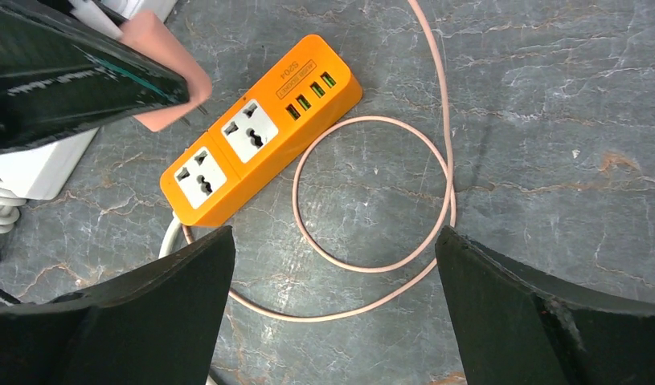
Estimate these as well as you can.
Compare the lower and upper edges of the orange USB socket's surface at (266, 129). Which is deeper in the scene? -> upper
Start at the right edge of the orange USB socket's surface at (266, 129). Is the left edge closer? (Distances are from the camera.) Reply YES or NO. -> NO
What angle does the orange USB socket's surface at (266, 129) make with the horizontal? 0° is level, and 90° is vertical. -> 0 degrees
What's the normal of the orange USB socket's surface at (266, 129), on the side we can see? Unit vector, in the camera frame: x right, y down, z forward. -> [-0.31, -0.10, -0.95]
